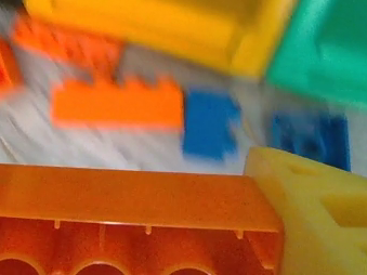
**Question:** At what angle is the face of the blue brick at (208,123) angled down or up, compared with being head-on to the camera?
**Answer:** 2° down

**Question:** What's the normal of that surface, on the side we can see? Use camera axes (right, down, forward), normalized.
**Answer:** x=-0.01, y=0.07, z=-1.00

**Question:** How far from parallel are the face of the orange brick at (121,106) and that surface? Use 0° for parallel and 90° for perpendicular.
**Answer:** 1°

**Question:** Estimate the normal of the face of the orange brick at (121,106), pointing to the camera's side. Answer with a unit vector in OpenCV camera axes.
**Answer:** x=-0.02, y=0.09, z=-1.00

